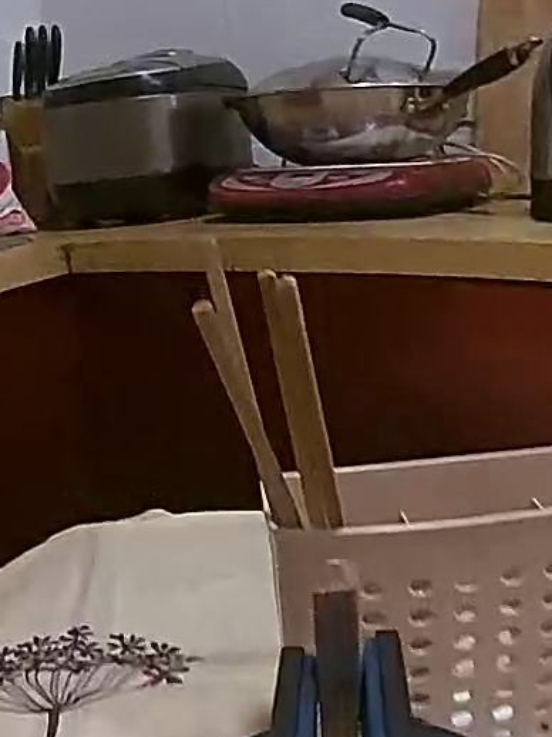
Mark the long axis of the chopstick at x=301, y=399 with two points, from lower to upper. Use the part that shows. x=328, y=529 and x=276, y=269
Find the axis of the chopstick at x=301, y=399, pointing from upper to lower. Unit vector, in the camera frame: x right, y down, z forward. x=0.19, y=0.88, z=0.44
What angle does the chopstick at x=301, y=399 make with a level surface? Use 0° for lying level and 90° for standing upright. 76 deg.
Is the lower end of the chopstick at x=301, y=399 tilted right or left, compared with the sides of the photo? Right.
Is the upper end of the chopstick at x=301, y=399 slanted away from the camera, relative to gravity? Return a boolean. False
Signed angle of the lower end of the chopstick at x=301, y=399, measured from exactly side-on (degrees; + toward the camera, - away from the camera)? -30
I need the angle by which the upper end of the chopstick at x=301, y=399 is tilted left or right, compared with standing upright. 7 deg left.
